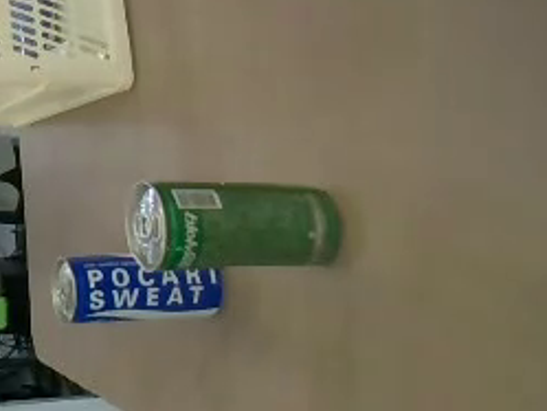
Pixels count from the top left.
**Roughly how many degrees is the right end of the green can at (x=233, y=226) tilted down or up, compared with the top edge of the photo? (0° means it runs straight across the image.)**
Down by 3 deg

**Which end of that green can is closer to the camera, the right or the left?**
Left

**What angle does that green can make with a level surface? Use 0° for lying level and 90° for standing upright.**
88 deg

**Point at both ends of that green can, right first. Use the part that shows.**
(x=339, y=233) and (x=126, y=223)

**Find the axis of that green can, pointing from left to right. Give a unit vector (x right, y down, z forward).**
[0.83, 0.03, 0.55]

